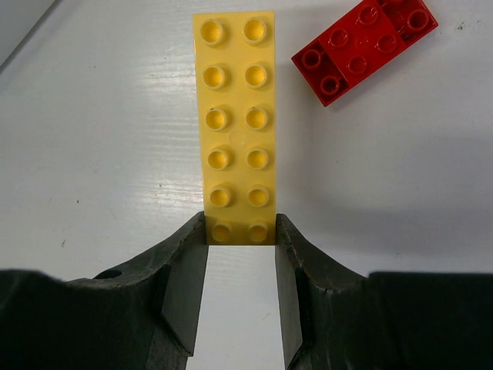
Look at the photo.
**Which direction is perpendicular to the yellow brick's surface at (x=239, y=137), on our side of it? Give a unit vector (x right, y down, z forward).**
[-0.07, 0.26, -0.96]

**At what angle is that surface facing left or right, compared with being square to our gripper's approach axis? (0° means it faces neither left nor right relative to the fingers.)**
3 degrees left

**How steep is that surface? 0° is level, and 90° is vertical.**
9 degrees

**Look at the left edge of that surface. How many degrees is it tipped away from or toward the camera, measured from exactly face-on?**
5 degrees away from the camera

